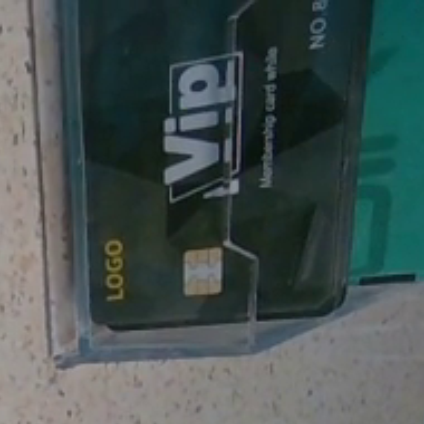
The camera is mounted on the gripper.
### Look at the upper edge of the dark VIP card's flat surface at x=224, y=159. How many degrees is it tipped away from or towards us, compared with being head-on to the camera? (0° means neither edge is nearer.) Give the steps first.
Normal (right, down, forward): (-0.01, -0.01, -1.00)
Result: away by 3°

